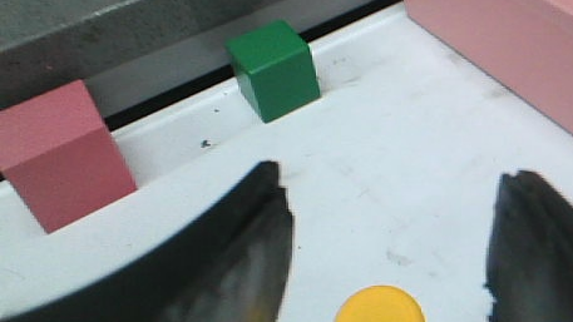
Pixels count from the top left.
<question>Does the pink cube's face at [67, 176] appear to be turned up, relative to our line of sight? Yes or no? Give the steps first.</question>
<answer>Normal (right, down, forward): (0.44, 0.59, -0.68)
Result: No.</answer>
